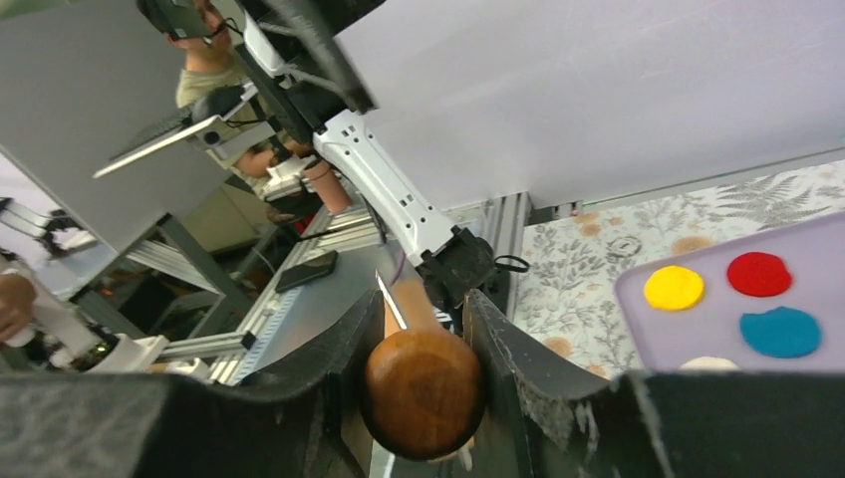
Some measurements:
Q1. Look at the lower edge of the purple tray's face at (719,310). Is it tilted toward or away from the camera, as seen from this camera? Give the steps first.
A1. Normal (right, down, forward): [-0.43, -0.74, -0.51]
Result: toward

